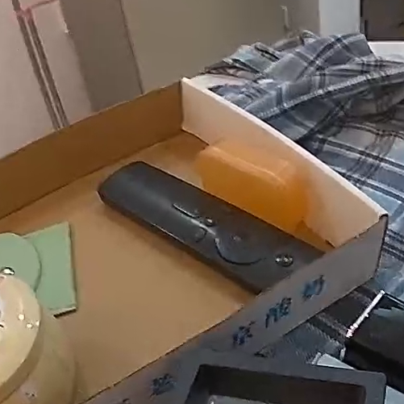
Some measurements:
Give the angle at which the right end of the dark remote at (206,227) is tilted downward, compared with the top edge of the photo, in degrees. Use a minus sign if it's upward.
30
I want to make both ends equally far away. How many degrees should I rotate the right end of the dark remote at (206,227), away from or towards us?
Turn it 37 degrees away from us.
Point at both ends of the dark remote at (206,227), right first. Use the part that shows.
(306,284) and (106,170)
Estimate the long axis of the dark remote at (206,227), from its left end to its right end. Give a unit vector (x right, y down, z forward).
x=0.71, y=0.38, z=-0.60
